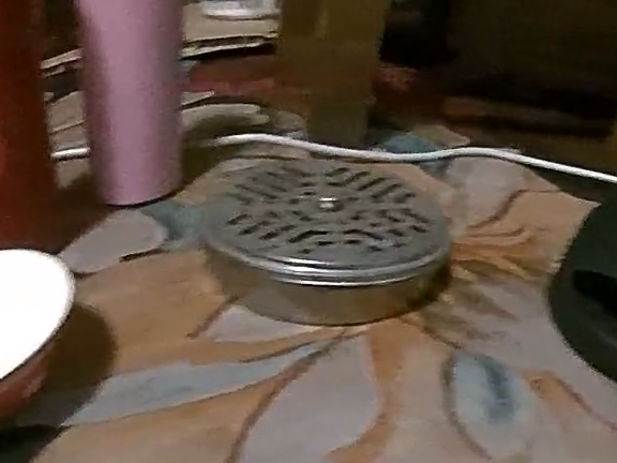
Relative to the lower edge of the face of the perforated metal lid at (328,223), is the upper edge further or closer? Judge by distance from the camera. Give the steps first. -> Normal (right, down, forward): [0.07, -0.86, -0.51]
Result: Further
